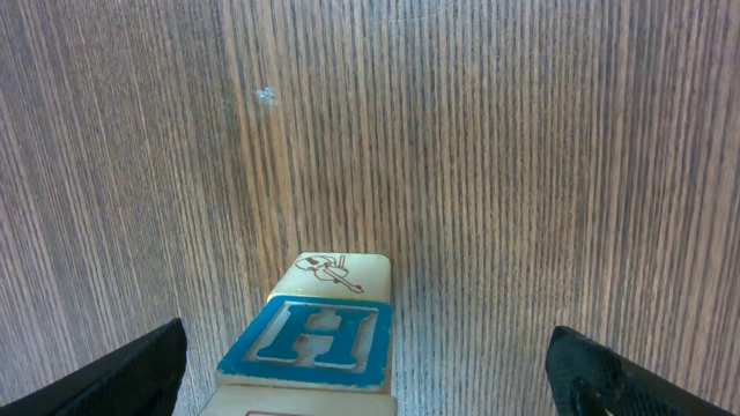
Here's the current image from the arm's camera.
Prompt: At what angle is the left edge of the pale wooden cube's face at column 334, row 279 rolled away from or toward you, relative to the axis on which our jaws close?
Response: 0°

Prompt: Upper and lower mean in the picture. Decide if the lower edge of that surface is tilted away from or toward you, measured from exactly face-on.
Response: toward me

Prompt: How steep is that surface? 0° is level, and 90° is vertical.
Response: 89°

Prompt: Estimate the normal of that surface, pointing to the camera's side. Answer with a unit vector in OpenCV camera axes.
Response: (0.01, -0.97, -0.25)

